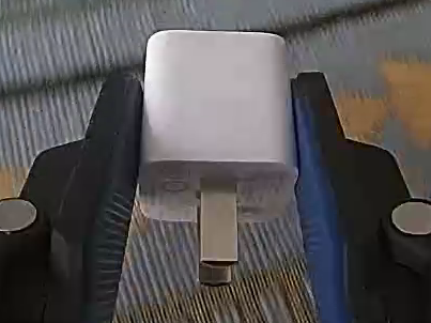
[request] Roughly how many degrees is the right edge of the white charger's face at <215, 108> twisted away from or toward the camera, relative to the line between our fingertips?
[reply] Toward the camera by 1°.
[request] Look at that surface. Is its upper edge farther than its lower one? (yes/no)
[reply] Yes.
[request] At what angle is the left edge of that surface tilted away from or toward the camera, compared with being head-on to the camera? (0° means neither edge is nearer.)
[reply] 0°.
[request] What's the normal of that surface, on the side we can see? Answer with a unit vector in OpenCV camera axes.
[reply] x=0.00, y=-0.42, z=-0.91
